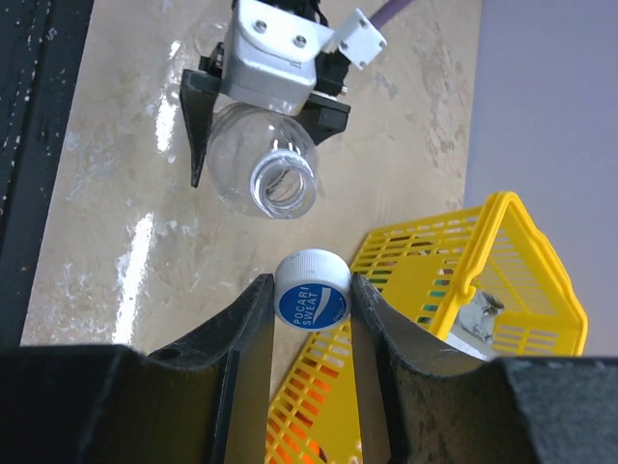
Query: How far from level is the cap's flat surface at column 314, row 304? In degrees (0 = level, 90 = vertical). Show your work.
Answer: Normal (right, down, forward): [-0.02, 0.52, -0.85]
Up: [0.57, -0.02, -0.82]
Result: 47°
